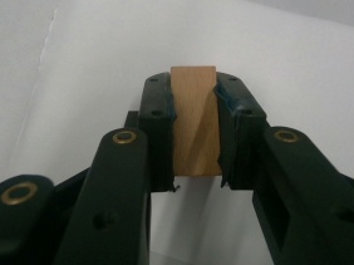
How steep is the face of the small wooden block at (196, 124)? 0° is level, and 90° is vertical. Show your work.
Normal (right, down, forward): x=-0.02, y=-0.04, z=-1.00
Up: x=-0.02, y=-0.13, z=-0.99
Result: 5°.
